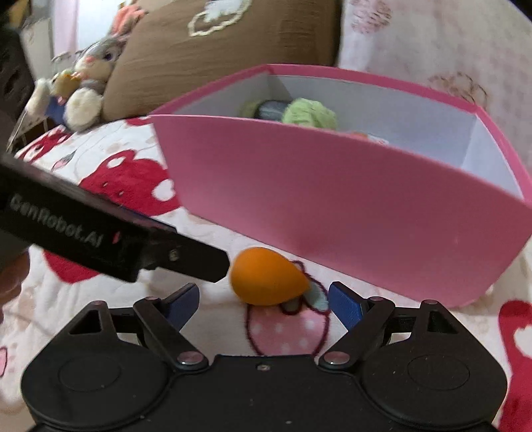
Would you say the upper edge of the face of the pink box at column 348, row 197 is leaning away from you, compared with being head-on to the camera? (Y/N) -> N
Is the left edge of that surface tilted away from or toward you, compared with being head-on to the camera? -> Away
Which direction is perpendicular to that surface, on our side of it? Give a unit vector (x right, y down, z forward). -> (-0.50, 0.63, -0.59)
